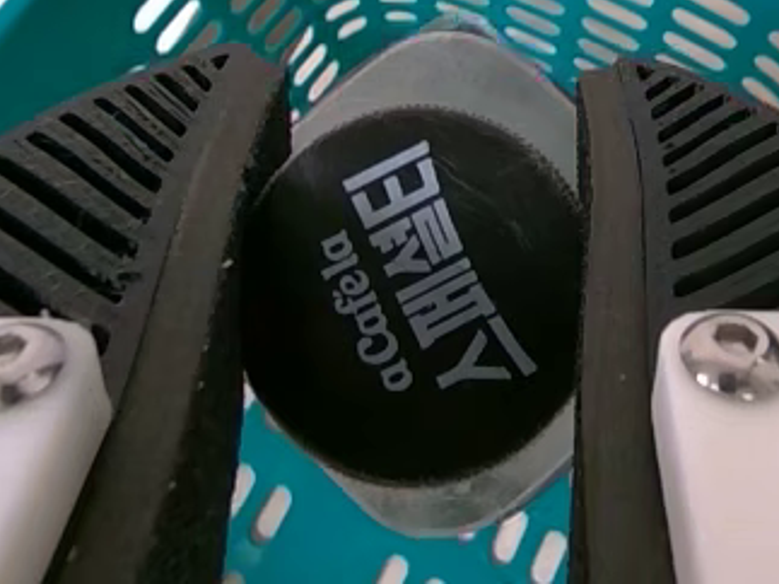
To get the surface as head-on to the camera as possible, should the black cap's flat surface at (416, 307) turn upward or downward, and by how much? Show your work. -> Normal (right, down, forward): x=-0.11, y=0.24, z=-0.96
Result: turn it 15 degrees up
